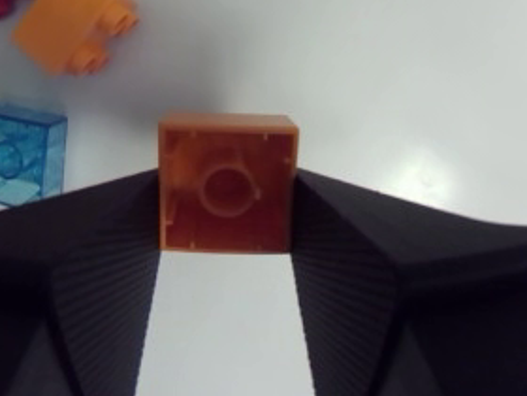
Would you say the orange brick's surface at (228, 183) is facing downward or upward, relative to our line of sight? downward
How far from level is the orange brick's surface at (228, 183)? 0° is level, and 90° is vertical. 3 deg
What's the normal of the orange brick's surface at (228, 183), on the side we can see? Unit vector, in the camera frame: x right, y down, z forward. [0.05, 0.29, -0.95]
